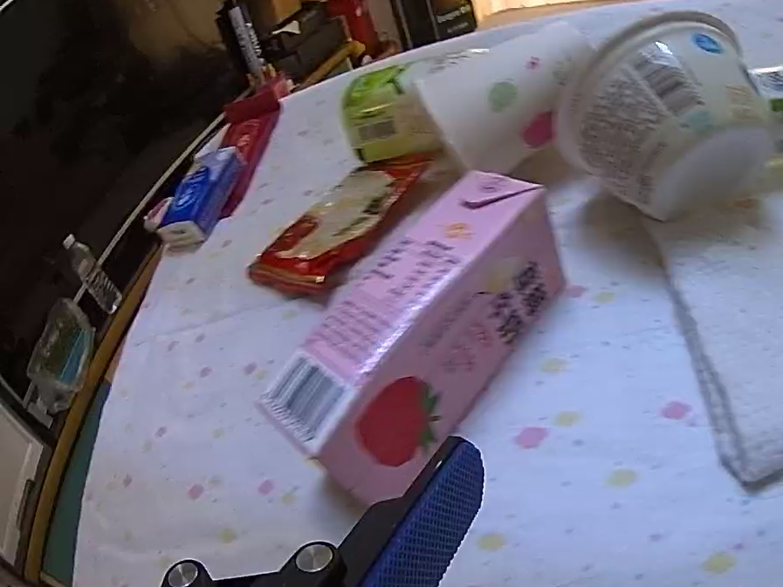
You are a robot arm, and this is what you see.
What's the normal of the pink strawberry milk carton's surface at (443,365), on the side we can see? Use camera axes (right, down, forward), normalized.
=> x=0.59, y=0.25, z=-0.77
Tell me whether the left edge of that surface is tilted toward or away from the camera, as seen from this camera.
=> toward
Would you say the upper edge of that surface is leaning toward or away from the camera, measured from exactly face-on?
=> toward
